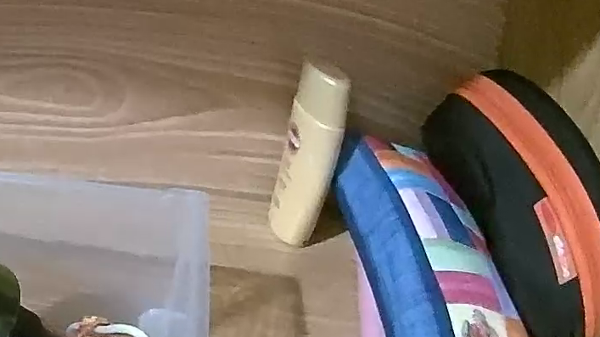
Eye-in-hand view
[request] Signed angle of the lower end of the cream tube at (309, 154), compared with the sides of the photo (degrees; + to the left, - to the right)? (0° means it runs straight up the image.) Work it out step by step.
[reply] Ends: lower (284, 242); upper (328, 65)
Result: 14
